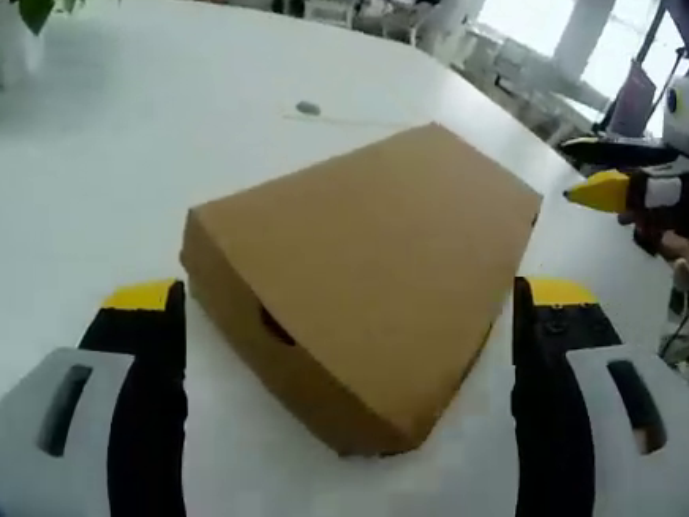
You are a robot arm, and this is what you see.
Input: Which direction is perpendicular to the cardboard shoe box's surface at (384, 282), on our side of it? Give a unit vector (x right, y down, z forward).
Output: (0.33, -0.58, -0.74)
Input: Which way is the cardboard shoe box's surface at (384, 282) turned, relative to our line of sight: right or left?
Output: Right
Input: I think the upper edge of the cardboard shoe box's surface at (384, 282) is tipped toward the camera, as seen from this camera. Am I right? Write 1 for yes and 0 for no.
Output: 0
